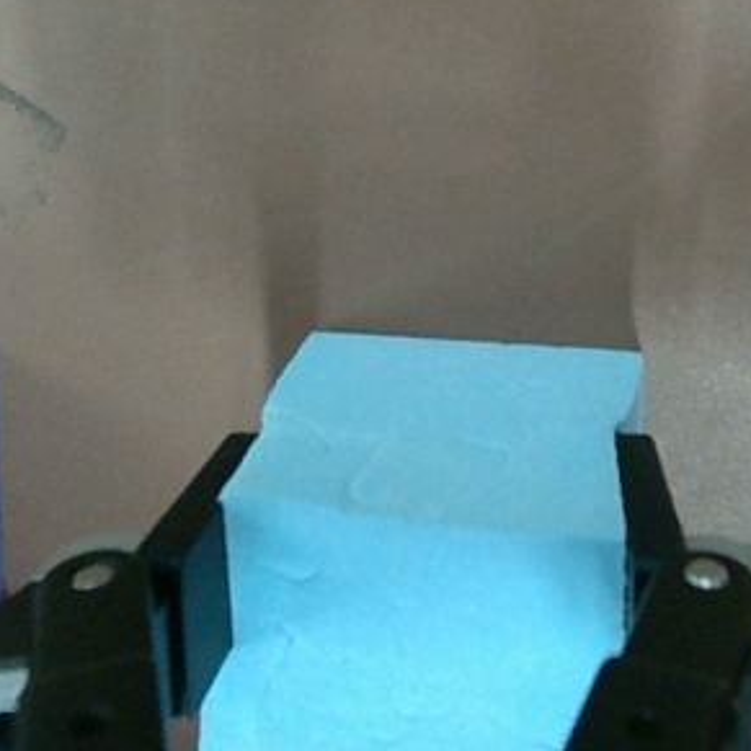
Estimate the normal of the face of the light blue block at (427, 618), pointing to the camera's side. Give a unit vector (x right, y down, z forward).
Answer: x=-0.27, y=0.35, z=-0.89
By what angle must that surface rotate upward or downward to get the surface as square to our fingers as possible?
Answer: turn it upward by 3°
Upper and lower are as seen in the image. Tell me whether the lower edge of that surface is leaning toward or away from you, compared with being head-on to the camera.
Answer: away from me
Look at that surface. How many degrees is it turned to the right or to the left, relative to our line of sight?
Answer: to the left by 15°
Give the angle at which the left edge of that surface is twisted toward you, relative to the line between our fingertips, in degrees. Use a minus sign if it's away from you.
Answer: -9
